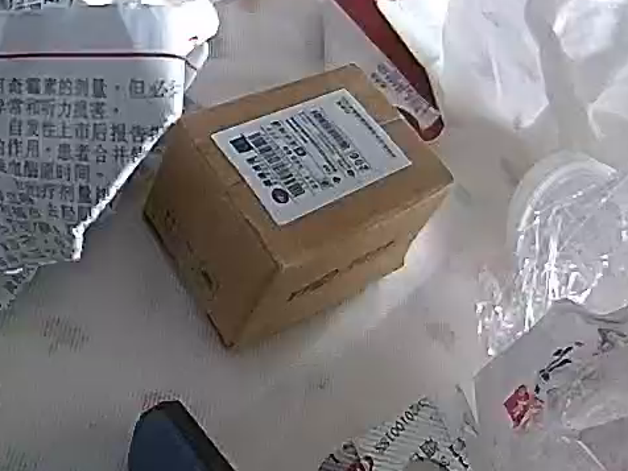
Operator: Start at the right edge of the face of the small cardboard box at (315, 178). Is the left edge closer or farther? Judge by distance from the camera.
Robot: closer
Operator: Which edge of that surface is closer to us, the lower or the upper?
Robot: the lower edge
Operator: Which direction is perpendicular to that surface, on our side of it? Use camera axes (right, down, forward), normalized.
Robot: (0.42, -0.54, -0.73)
